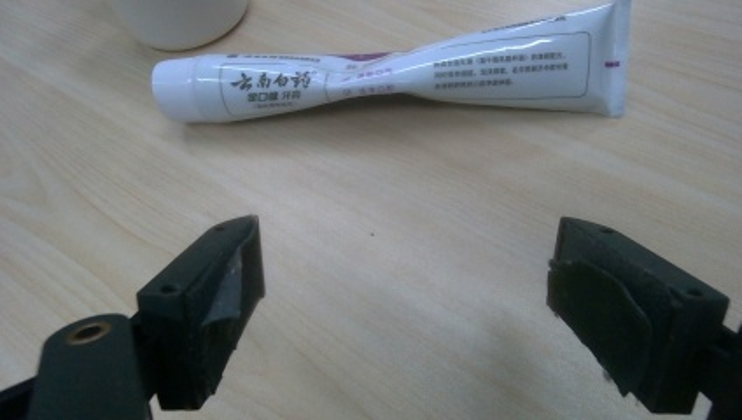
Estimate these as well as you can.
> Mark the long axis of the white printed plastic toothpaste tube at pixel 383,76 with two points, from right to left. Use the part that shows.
629,59 and 153,93
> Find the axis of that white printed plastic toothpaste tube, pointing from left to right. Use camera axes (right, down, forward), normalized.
x=1.00, y=-0.05, z=-0.05
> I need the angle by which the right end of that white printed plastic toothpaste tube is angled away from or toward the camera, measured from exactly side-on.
0 degrees
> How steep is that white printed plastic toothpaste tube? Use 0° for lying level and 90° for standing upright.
1 degree
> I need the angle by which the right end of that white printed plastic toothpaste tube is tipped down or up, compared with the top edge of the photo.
4 degrees up
